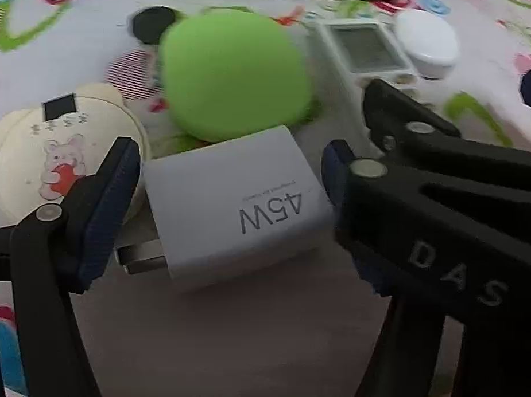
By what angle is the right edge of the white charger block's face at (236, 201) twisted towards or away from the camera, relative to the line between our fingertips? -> Towards the camera by 1 deg.
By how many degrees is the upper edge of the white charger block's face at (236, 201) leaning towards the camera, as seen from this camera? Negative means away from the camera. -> -26
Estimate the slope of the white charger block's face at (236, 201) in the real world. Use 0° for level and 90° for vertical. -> 2 deg.
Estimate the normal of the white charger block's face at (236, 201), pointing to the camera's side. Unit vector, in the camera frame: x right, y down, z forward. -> x=0.08, y=-0.44, z=-0.89
